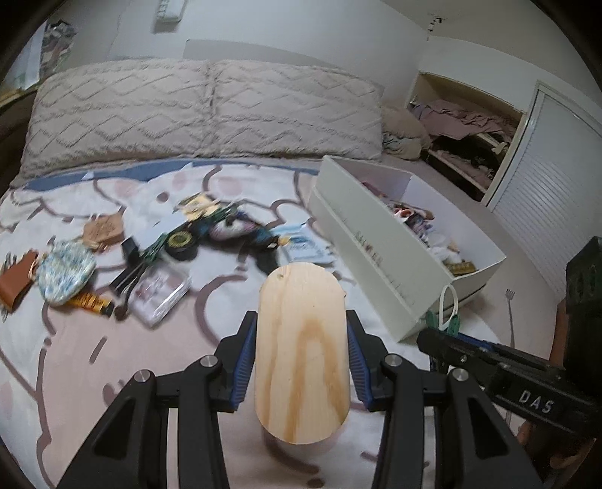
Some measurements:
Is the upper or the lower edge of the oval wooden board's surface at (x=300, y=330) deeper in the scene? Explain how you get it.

Normal (right, down, forward): [0.05, -0.64, -0.77]
Result: The upper edge.

